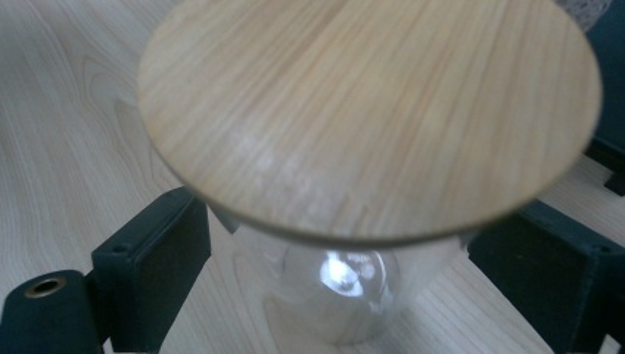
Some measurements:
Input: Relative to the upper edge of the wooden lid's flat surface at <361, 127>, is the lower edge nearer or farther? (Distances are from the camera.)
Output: nearer
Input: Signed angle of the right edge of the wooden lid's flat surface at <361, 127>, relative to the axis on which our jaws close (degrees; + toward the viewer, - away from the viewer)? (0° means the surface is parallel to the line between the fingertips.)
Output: 4
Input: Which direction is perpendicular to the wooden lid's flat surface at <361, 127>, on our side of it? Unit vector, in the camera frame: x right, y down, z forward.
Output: (-0.07, -0.51, -0.85)
